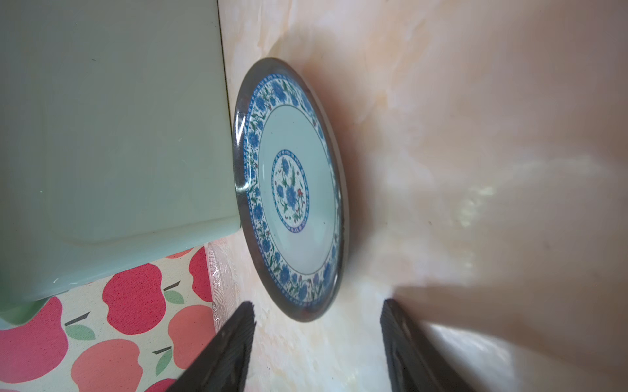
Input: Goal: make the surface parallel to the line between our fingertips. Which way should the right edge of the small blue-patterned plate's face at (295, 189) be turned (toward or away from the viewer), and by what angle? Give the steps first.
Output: Normal (right, down, forward): x=-0.81, y=0.18, z=-0.55
Line between the fingertips: x=1.00, y=0.00, z=-0.01
Result: turn it 54° away from the viewer
